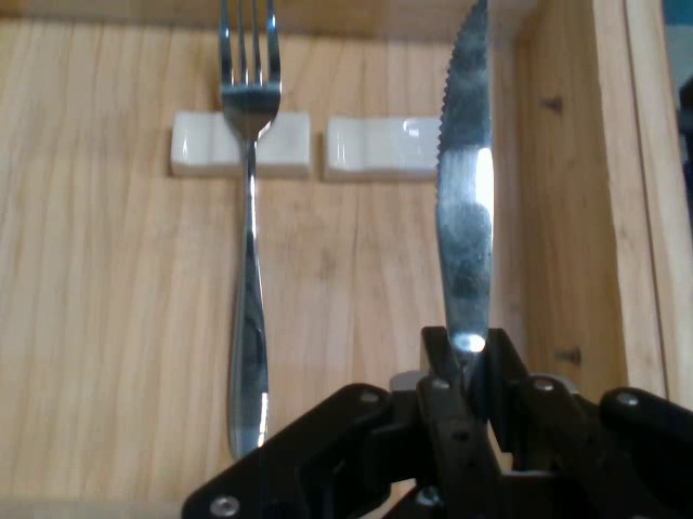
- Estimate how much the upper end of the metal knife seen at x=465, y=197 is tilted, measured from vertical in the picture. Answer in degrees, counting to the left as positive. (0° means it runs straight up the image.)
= -1
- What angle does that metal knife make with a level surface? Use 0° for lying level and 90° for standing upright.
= 19 degrees
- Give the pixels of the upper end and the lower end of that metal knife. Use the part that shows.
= x=470, y=1 and x=461, y=382
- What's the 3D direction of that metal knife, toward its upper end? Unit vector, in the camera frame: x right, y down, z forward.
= x=0.01, y=-1.00, z=-0.03
